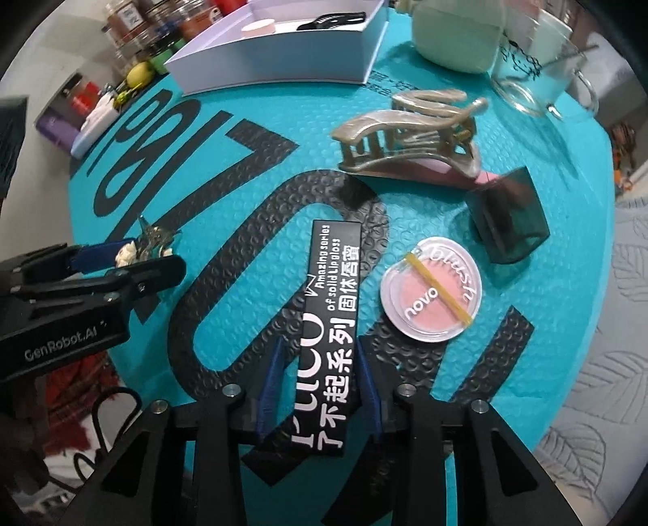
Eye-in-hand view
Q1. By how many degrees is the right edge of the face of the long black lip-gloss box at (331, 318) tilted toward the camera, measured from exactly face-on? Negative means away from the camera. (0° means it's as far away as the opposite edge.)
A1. -1

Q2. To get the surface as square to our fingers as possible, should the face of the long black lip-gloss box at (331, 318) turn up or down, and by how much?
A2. turn it down by 33°

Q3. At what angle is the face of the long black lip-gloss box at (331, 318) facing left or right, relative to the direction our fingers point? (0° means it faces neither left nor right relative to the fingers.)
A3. left by 2°

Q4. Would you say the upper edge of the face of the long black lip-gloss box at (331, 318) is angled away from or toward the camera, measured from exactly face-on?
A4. away from the camera

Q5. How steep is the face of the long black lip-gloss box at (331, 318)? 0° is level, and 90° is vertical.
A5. 8°

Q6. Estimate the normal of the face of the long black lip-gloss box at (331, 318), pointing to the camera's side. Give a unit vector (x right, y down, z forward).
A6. x=-0.01, y=-0.36, z=-0.93

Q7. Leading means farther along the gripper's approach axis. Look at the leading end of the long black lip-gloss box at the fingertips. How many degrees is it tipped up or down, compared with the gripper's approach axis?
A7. up by 57°

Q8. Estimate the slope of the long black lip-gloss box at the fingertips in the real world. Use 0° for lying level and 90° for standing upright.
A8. 6°

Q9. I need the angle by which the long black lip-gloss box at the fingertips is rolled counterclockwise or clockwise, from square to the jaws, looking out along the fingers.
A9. clockwise by 7°

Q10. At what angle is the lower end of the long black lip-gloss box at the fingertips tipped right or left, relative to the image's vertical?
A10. left by 6°

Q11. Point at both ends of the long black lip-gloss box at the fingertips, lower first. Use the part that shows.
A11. (316, 453) and (338, 220)

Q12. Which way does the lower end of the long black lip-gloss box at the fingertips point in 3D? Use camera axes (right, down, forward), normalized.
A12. x=-0.09, y=0.93, z=-0.37

